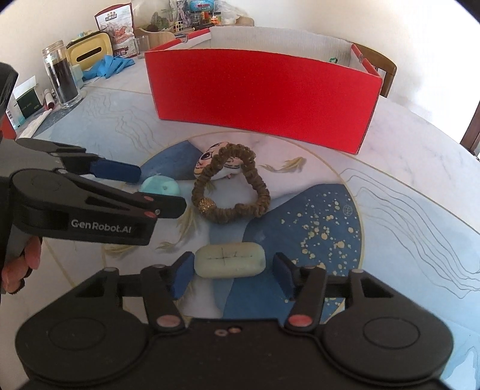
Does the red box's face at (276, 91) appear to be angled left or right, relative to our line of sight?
Left
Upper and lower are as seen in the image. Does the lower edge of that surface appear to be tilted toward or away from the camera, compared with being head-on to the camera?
Away from the camera
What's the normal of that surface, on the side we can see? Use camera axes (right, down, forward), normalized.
(-0.30, 0.77, -0.56)
